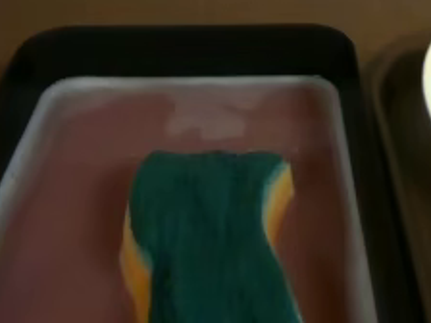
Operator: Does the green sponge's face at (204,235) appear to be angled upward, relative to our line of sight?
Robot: yes
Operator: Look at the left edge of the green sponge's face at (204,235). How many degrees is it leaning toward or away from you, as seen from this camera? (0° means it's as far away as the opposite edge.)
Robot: 5 degrees away
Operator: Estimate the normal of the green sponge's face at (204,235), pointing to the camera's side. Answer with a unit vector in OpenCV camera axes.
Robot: x=-0.06, y=-0.67, z=-0.74
